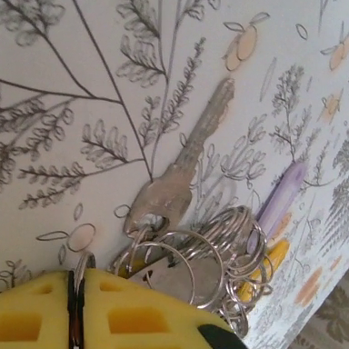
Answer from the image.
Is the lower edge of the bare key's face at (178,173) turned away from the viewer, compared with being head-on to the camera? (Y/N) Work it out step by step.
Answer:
Normal (right, down, forward): x=0.73, y=0.46, z=-0.51
Result: Y
